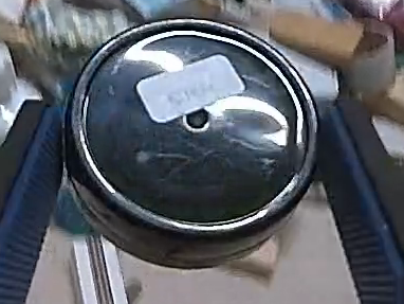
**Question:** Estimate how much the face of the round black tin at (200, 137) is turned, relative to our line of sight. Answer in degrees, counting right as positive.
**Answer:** 3

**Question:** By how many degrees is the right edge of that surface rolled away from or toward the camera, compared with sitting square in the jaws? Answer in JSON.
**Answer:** {"direction": "away", "degrees": 1}

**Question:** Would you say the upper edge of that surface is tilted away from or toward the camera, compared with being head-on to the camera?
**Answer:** Away

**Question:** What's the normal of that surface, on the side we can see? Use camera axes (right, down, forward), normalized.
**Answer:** (0.05, -0.46, -0.88)

